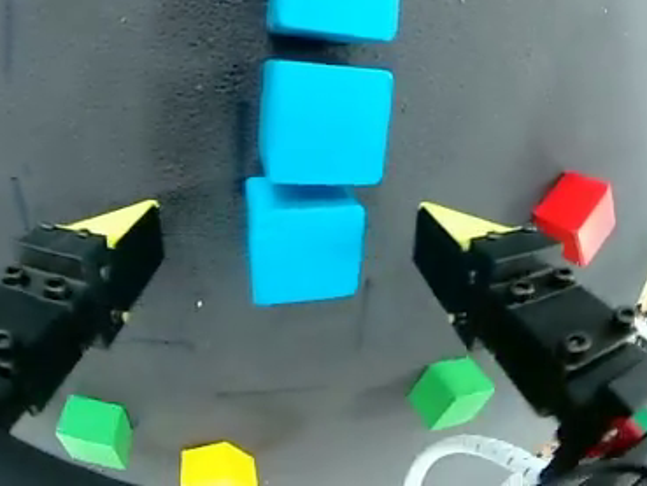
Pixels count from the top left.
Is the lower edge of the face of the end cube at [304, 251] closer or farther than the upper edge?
farther
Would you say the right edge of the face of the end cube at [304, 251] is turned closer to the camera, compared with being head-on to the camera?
no
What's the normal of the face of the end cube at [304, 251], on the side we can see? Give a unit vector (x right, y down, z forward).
[0.25, 0.46, -0.85]
